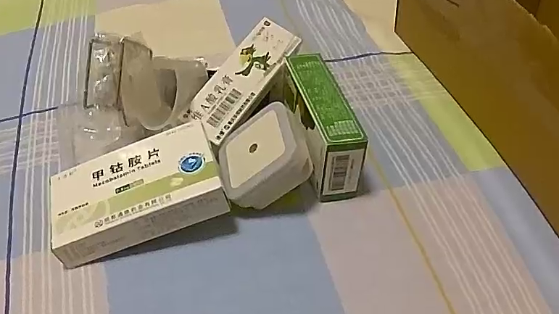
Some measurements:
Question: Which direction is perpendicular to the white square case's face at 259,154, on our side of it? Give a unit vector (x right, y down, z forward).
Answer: x=-0.60, y=-0.49, z=-0.63

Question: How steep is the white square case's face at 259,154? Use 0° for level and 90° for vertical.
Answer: 39°

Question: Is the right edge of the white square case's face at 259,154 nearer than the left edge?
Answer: yes

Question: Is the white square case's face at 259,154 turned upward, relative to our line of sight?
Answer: yes

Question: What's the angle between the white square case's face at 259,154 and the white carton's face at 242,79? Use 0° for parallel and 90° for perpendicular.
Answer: 49°

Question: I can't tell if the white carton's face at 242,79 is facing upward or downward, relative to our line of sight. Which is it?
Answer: up

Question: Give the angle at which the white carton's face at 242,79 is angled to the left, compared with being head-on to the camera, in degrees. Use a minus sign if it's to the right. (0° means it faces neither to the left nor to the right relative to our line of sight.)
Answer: -7

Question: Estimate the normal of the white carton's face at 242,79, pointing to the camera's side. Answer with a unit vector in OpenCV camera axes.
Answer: x=0.18, y=-0.38, z=-0.91

